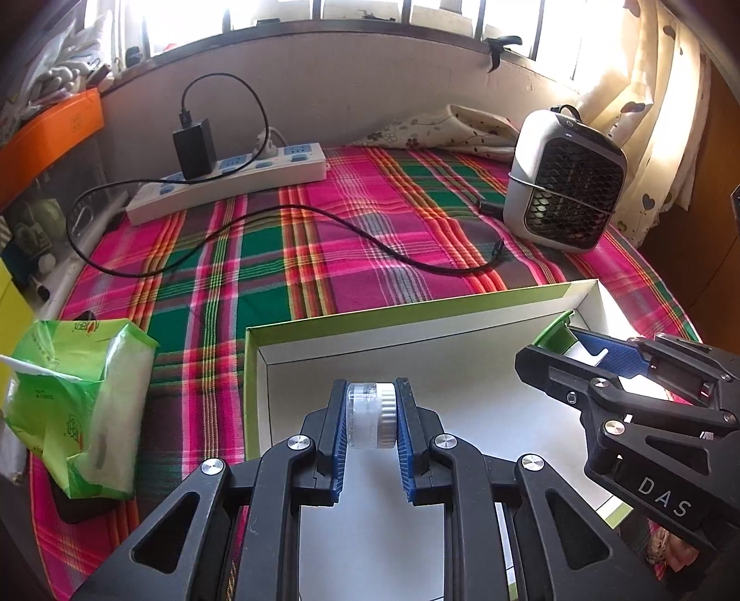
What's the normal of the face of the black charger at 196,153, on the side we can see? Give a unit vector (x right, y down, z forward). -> [0.31, 0.71, -0.63]
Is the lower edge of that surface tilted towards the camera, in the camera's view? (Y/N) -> N
